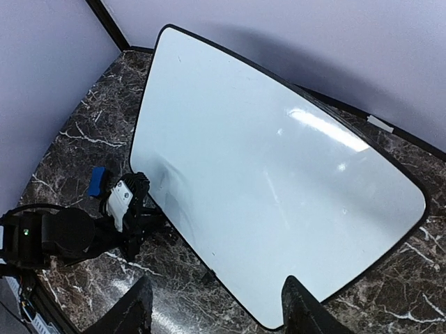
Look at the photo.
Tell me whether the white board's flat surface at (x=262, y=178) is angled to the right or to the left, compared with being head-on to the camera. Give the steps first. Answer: Normal (right, down, forward): [-0.64, 0.19, -0.74]
Result: left
